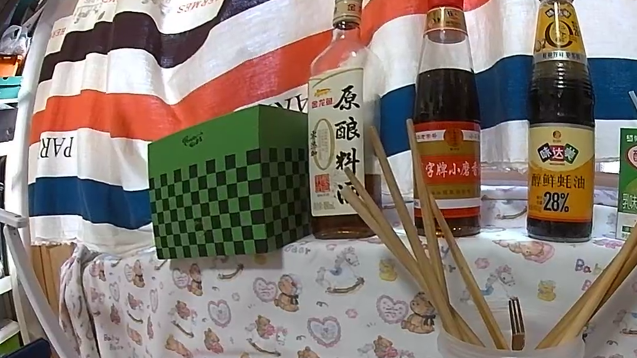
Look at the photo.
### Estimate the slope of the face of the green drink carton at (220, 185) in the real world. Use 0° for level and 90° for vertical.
86°

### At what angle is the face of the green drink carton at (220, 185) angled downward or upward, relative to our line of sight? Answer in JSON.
{"direction": "down", "degrees": 6}

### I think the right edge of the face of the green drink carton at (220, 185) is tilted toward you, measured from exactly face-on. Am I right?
yes

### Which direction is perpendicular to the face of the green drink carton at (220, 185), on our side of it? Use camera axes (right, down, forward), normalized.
(-0.46, 0.05, -0.89)

